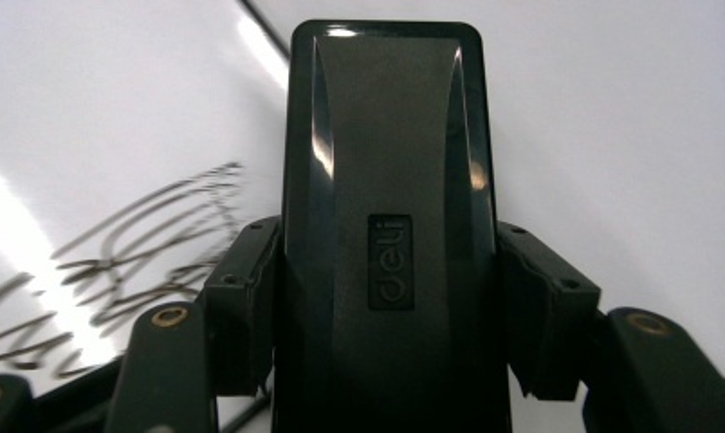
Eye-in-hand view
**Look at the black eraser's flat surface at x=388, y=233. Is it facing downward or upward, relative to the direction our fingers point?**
up

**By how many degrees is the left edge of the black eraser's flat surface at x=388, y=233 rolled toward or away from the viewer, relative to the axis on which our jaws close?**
1 deg away

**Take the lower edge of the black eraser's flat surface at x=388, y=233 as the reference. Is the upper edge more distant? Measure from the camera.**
yes

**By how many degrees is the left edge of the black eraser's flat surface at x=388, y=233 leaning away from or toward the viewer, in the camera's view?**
6 deg toward

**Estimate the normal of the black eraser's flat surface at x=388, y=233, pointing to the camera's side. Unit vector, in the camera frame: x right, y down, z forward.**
x=0.04, y=-0.21, z=-0.98

